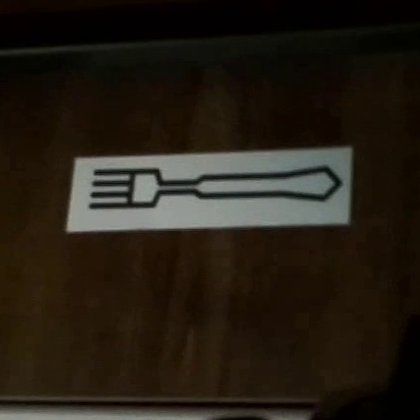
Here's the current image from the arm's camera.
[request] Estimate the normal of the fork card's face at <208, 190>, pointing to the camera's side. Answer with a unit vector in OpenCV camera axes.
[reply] x=-0.48, y=-0.22, z=-0.85
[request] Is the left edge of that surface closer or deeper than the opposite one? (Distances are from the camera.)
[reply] deeper
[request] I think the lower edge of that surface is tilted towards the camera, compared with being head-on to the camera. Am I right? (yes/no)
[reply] yes
